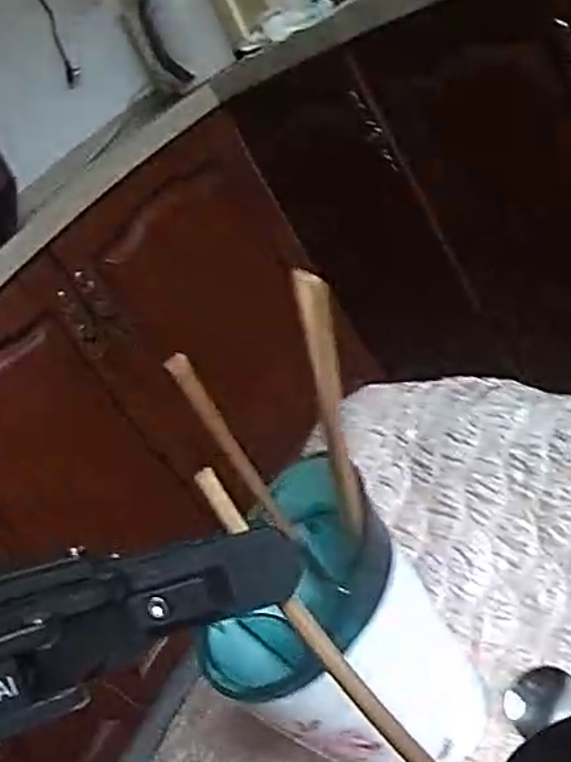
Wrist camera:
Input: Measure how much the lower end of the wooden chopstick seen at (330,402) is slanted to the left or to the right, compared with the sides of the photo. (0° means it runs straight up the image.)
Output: 10 degrees right
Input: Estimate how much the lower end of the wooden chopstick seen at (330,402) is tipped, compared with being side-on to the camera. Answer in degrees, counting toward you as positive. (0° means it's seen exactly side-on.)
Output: -13
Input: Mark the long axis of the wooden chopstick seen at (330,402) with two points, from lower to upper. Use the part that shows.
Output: (358,535) and (310,266)
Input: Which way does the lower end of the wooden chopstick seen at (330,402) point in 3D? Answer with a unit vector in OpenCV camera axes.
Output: x=0.18, y=0.97, z=0.18
